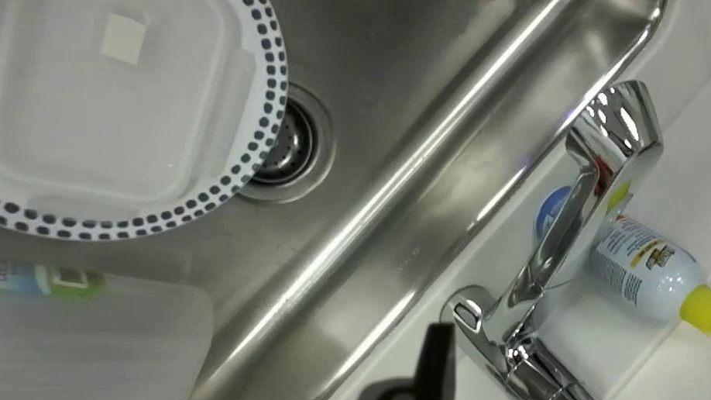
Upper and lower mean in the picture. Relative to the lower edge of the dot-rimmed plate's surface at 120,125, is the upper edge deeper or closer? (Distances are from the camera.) Closer.
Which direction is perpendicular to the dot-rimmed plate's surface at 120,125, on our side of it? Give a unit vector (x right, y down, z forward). [0.42, 0.39, -0.82]
